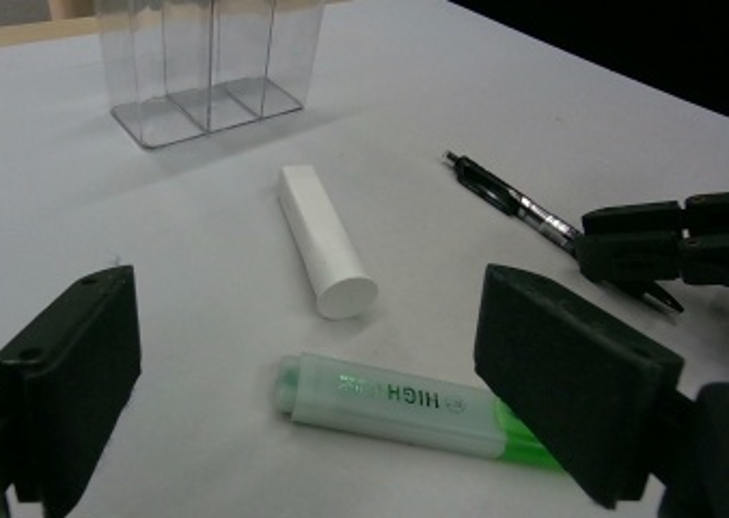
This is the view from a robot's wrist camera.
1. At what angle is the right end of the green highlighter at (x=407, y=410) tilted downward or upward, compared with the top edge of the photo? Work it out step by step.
Ends: right (x=565, y=446); left (x=275, y=380)
Result: down by 13°
